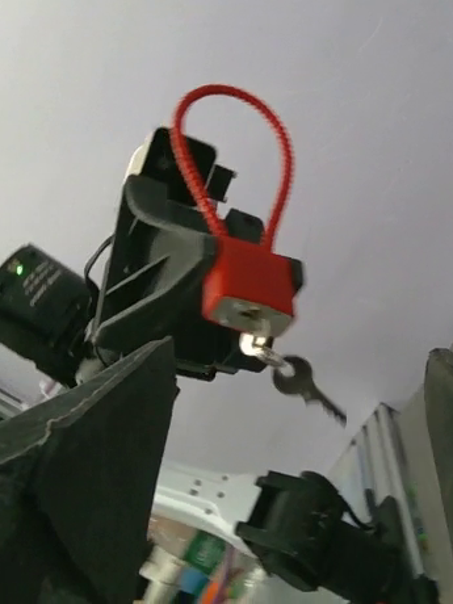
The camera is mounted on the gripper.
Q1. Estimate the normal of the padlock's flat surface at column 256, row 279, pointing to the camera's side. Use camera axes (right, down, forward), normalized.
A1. (0.45, -0.34, -0.83)

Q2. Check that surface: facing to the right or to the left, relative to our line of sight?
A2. Right

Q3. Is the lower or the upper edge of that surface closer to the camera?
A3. Lower

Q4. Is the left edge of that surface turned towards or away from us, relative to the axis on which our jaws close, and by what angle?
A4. Towards by 34°

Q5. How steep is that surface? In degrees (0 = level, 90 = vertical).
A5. 79°

